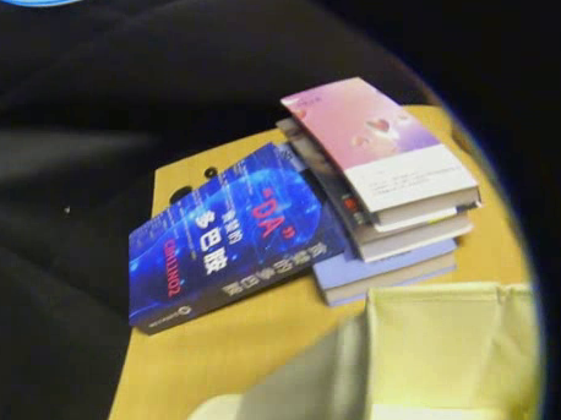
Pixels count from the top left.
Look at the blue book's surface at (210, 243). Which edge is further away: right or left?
Left.
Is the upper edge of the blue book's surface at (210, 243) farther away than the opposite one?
Yes.
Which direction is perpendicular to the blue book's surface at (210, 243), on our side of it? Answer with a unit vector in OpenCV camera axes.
[-0.52, -0.54, -0.66]
